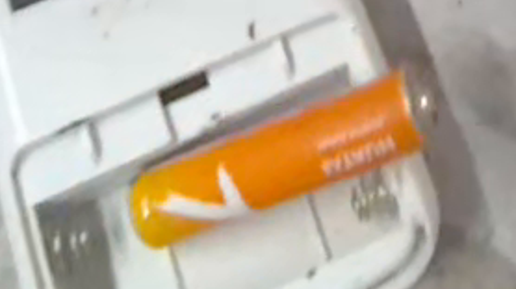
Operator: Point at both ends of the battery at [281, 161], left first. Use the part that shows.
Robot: [131, 218] and [423, 108]
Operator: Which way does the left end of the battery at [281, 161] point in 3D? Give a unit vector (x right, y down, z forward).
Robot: (-0.91, 0.29, 0.29)
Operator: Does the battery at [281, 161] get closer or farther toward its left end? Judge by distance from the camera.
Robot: Farther.
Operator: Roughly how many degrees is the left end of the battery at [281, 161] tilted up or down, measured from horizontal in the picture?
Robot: 21 degrees down.
